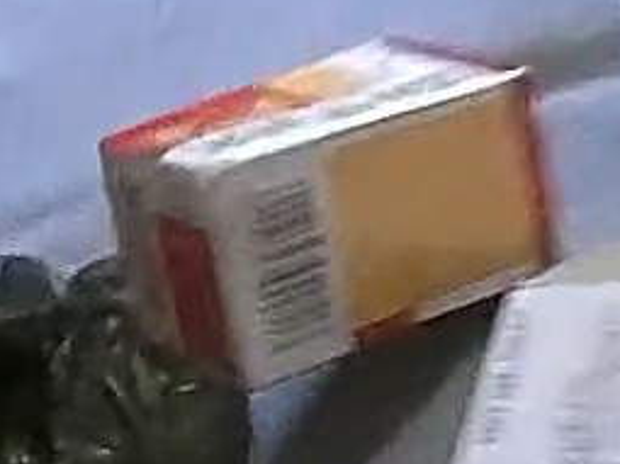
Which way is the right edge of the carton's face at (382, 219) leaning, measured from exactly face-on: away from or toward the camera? Away
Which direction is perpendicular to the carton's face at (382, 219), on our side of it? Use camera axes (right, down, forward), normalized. [0.57, 0.10, -0.82]
